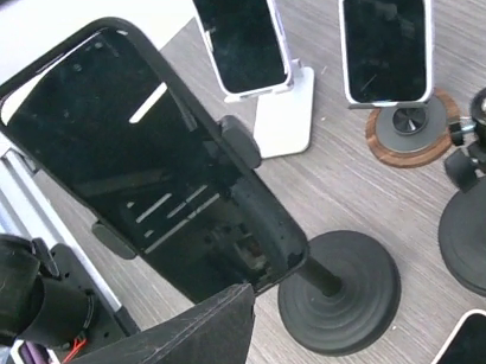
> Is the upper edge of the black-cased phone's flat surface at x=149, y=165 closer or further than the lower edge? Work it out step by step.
Normal (right, down, forward): x=-0.01, y=0.39, z=-0.92
Result: closer
